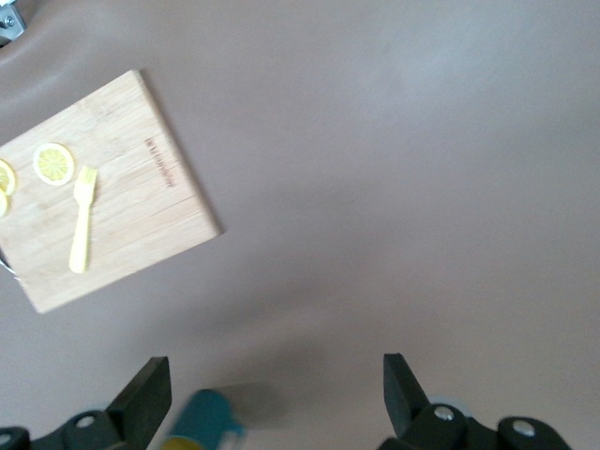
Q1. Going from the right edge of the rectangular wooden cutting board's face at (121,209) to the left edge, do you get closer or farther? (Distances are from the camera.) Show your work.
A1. Normal (right, down, forward): [-0.10, 0.28, -0.96]
Result: Farther

